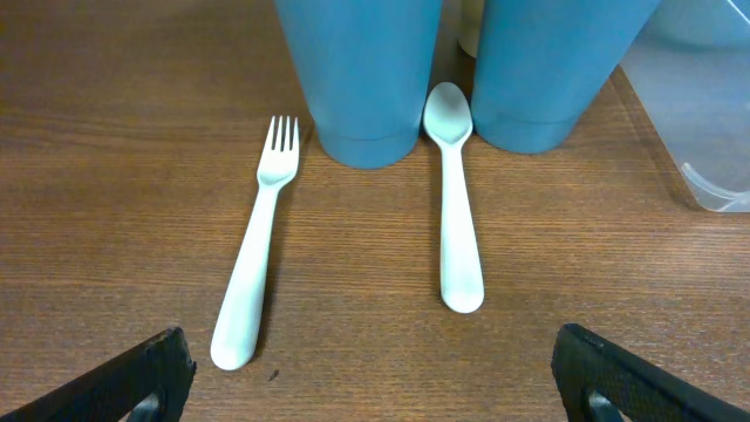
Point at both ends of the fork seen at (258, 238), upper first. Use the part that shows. (290, 117) and (224, 369)
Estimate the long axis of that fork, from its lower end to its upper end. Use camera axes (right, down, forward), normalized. (0.06, -0.83, 0.56)
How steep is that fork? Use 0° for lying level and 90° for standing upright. 2°
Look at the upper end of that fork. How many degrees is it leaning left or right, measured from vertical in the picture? 15° right
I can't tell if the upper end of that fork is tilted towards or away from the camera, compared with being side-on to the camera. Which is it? Away from the camera
